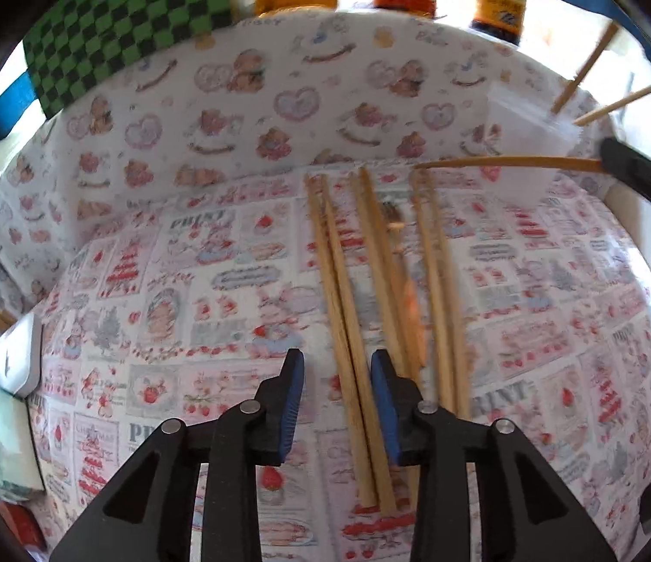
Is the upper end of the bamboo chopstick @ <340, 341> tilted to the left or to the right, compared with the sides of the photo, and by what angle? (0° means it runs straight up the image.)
11 deg left.
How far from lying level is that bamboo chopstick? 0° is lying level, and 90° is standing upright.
0 deg.
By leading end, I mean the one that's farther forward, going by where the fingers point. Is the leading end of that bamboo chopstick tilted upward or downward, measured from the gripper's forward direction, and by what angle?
41 deg up.
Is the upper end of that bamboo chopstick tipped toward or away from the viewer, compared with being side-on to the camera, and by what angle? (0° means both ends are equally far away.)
34 deg away.
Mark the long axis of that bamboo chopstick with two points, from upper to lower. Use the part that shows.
<309, 174> and <371, 507>
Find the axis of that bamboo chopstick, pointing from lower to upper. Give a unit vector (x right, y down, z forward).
[-0.14, -0.81, 0.57]
